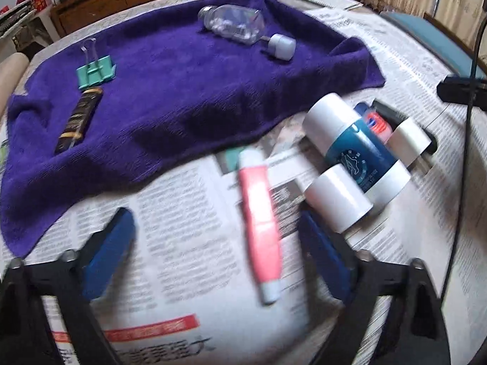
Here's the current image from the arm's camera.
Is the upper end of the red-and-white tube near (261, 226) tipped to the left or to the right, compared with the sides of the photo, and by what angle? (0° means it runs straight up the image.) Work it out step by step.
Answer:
Ends: upper (248, 147); lower (271, 303)
Result: left by 9°
